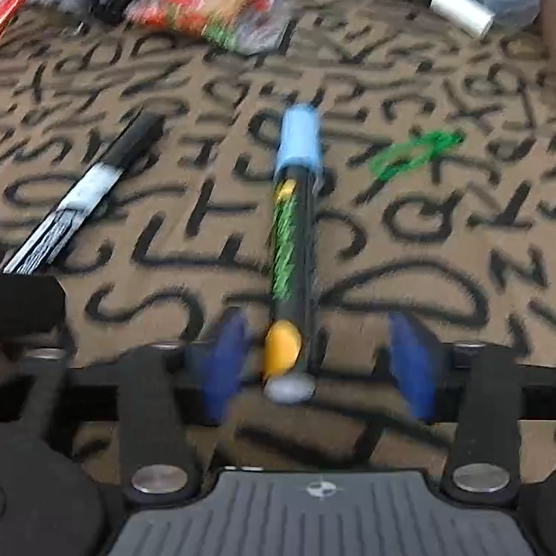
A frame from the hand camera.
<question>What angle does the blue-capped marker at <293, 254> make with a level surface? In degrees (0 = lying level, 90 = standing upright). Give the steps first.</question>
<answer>Ends: upper <300, 104>; lower <288, 403>
Axis, lower to upper (right, down, forward): x=0.05, y=-0.81, z=0.58
Up: x=-0.04, y=-0.62, z=-0.79
Result: 3°</answer>
